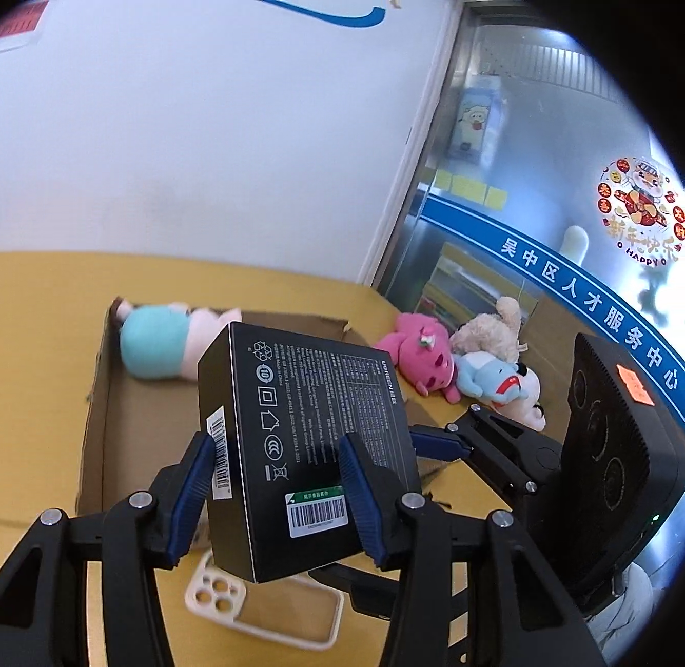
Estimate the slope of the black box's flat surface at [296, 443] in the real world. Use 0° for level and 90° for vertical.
29°.
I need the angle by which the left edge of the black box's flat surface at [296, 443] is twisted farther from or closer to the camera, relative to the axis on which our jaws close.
27° closer.
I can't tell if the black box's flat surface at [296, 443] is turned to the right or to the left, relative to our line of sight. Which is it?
Right.
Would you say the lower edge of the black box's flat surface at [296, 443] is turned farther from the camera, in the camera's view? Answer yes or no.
No.
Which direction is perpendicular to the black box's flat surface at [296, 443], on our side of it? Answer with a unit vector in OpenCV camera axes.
x=0.62, y=-0.45, z=-0.64
